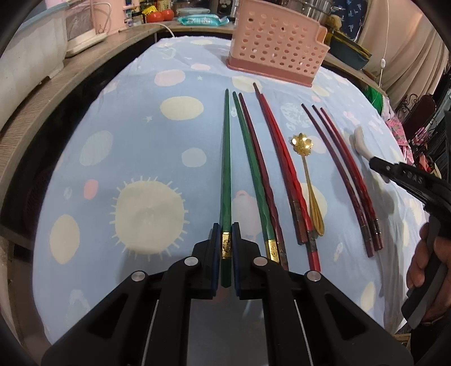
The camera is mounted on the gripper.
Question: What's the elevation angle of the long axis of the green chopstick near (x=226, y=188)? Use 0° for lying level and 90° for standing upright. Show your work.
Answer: Ends: lower (x=226, y=287); upper (x=226, y=89)
Axis, upper to lower (right, down, forward): (0.00, 0.84, -0.54)
Up: (0.14, -0.47, -0.87)
Result: 4°

